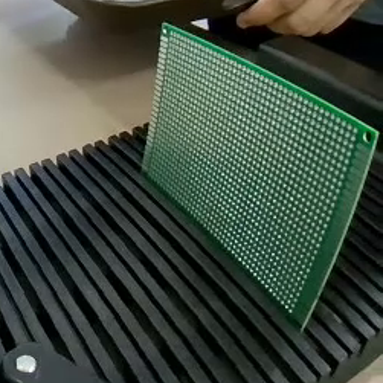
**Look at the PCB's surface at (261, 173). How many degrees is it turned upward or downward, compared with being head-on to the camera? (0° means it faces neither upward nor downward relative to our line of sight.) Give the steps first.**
Normal (right, down, forward): [-0.78, 0.14, -0.61]
Result: 11 degrees down

